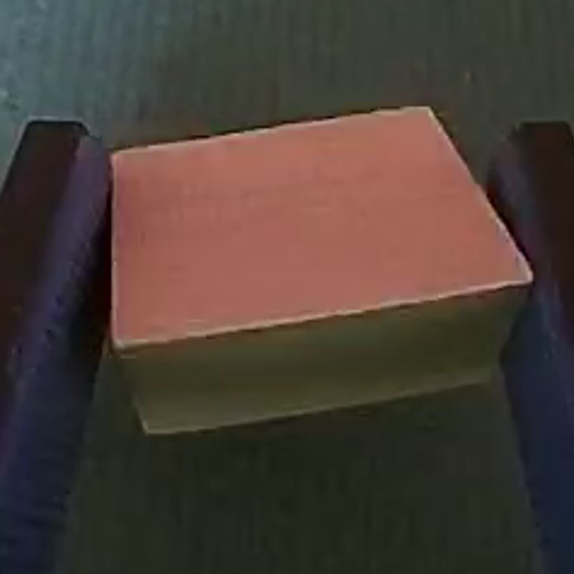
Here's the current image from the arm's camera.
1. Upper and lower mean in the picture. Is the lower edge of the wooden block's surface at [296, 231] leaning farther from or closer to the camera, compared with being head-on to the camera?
Closer.
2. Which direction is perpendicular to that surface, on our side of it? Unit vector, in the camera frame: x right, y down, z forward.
(-0.11, -0.77, -0.63)
